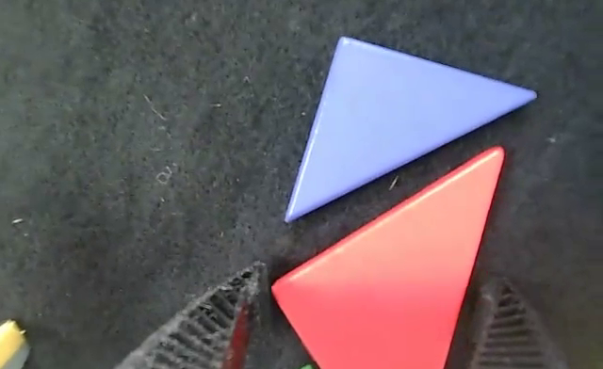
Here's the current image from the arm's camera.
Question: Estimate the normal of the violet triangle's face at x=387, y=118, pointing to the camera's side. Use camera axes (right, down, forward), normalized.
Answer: [-0.17, 0.04, -0.98]

